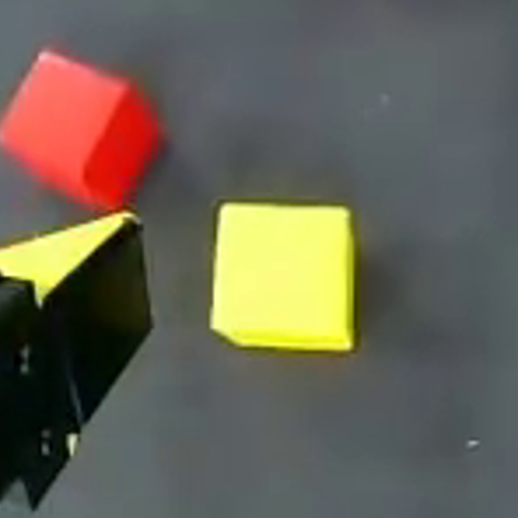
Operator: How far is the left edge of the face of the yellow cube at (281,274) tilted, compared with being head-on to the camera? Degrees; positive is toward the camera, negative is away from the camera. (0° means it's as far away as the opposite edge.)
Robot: -10
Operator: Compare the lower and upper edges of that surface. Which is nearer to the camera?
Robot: The lower edge.
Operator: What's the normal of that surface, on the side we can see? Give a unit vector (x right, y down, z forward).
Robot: x=-0.19, y=-0.22, z=-0.96
